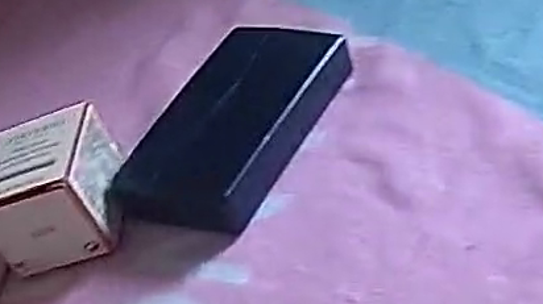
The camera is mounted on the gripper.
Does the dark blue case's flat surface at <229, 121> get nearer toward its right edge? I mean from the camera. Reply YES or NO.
YES

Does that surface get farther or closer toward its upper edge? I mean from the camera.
farther

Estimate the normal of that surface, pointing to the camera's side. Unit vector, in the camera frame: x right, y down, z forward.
[-0.26, -0.70, -0.66]

